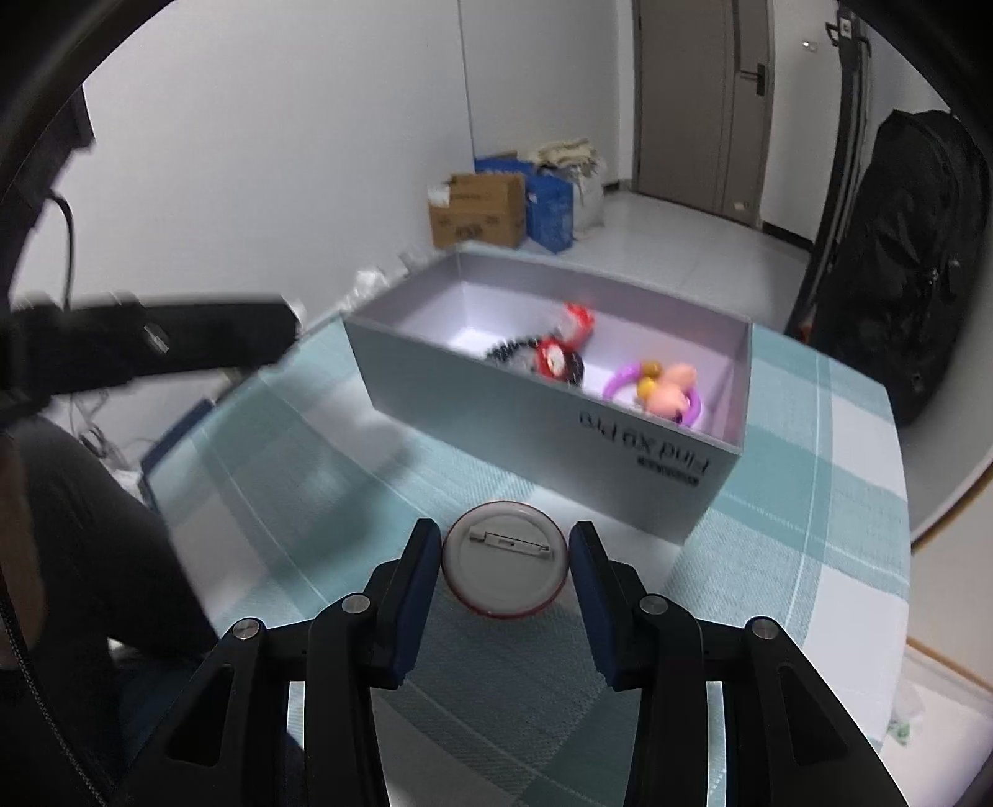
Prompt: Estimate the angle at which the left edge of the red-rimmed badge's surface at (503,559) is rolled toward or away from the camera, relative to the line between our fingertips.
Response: 0°

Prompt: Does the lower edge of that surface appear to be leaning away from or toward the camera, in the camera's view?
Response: toward

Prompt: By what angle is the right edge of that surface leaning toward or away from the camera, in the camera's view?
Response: 0°

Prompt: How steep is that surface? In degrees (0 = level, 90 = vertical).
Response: 5°

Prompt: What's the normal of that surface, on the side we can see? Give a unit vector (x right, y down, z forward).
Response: [-0.02, -0.68, -0.74]

